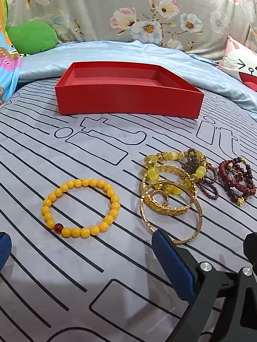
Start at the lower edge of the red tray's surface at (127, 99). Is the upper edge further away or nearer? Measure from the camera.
nearer
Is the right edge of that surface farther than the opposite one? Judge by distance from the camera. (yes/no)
yes
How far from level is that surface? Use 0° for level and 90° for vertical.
88°
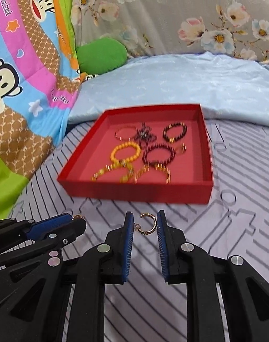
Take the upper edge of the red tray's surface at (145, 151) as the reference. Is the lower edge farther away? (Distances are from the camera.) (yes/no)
no
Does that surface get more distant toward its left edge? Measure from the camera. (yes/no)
yes
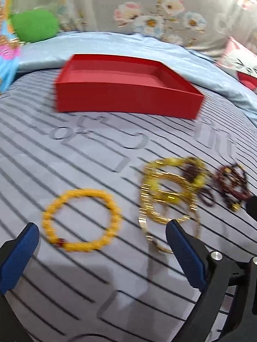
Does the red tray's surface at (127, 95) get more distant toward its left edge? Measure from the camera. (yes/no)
no
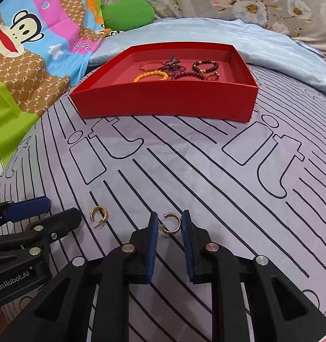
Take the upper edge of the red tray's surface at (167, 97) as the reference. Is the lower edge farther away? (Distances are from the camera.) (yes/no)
yes
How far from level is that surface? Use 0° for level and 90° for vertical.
89°
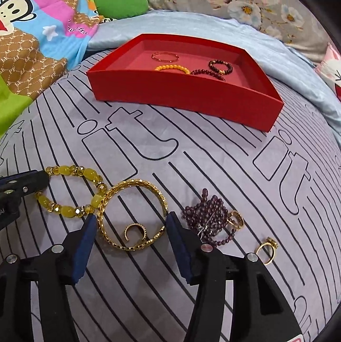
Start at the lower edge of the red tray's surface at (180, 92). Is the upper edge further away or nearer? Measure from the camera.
nearer
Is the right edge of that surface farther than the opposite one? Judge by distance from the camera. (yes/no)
no
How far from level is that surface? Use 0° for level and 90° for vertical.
88°
